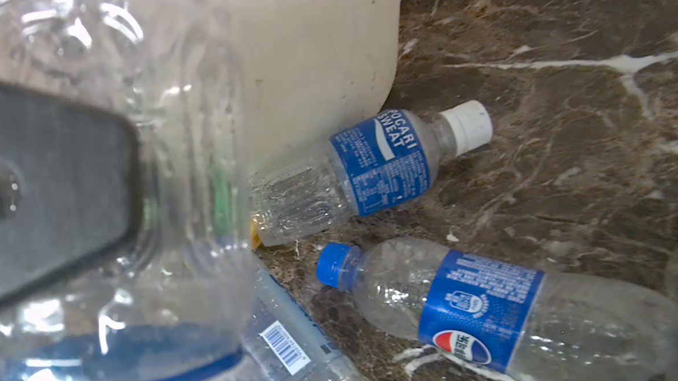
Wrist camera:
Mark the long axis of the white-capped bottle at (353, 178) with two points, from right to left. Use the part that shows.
(488, 115) and (253, 226)
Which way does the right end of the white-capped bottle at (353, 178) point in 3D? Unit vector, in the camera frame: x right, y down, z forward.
x=0.90, y=-0.42, z=0.11
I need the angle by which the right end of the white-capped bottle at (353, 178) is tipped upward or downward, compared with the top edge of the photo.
25° up
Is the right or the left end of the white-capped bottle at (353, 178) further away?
right
